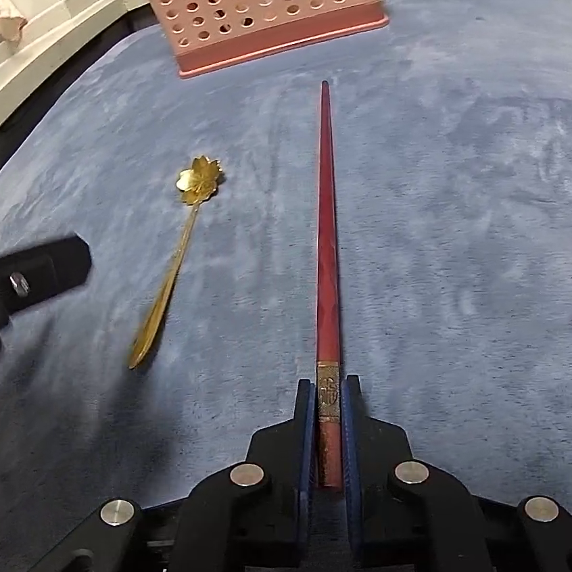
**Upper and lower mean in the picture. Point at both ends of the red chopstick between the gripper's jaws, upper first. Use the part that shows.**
<326, 81> and <330, 489>

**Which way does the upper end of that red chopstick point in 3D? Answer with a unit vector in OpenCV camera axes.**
[0.06, -0.77, 0.63]

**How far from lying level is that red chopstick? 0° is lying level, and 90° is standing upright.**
4°

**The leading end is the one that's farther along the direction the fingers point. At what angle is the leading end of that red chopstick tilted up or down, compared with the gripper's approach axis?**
36° up

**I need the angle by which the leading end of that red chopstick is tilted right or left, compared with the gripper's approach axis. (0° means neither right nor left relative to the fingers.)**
1° left

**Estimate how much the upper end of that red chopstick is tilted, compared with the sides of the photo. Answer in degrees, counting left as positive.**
1

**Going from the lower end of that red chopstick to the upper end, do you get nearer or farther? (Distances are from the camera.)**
Farther

